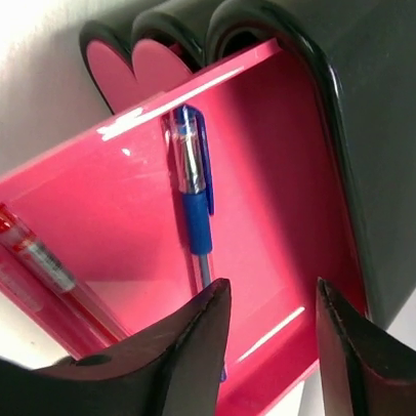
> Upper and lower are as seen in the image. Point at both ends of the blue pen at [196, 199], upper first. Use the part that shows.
[186, 104] and [206, 288]
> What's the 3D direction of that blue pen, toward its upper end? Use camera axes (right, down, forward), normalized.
(-0.08, -0.90, -0.42)
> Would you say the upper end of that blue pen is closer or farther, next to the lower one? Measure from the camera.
Closer
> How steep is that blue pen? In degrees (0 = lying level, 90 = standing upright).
5 degrees
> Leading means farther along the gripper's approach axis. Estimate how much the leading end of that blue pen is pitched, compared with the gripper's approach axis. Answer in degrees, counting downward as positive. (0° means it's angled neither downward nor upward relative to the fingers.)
-70
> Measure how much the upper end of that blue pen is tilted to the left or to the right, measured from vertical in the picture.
Left by 6 degrees
